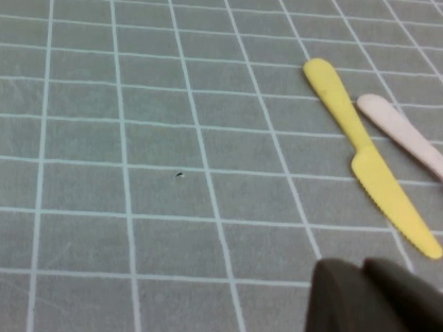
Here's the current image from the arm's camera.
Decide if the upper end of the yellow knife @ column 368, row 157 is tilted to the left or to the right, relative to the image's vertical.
to the left
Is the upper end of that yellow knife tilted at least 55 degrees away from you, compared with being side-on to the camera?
no
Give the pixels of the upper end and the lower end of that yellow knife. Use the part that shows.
column 314, row 58 and column 427, row 263
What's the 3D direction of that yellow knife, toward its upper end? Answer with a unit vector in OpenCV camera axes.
(-0.26, -0.77, 0.58)
